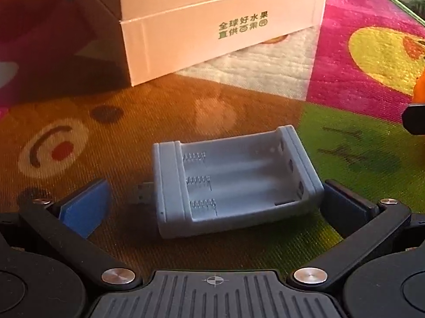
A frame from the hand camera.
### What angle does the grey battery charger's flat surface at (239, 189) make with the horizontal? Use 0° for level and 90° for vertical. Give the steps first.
Normal (right, down, forward): x=-0.03, y=-0.59, z=-0.80
Up: x=-0.01, y=-0.65, z=-0.76
Result: 4 degrees

